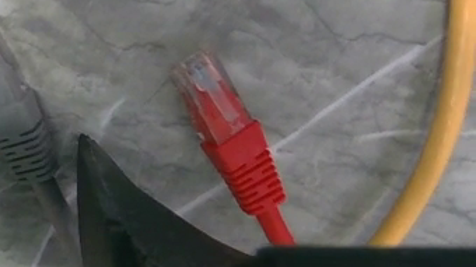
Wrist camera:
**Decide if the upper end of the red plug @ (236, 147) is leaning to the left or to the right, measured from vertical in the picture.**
Left.

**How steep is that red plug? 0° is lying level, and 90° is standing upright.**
8°.

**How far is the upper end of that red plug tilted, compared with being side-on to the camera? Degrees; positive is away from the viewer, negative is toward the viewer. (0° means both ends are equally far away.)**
-25

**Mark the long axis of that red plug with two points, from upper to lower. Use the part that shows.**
(189, 57) and (286, 246)

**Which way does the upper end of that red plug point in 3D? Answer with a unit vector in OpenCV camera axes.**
[-0.39, -0.83, -0.39]

